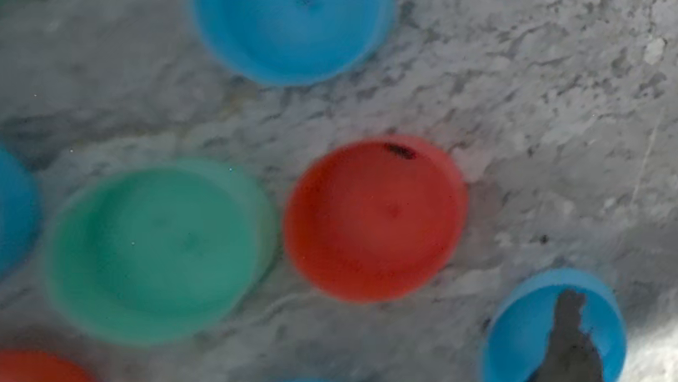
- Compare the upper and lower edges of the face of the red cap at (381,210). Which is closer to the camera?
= The upper edge
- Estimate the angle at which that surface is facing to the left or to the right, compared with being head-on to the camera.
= 20° to the left
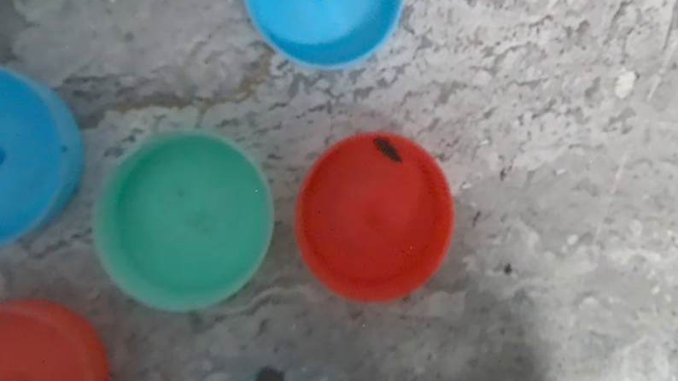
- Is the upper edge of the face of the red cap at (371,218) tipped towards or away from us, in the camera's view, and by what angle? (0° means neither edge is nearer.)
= 6° towards us
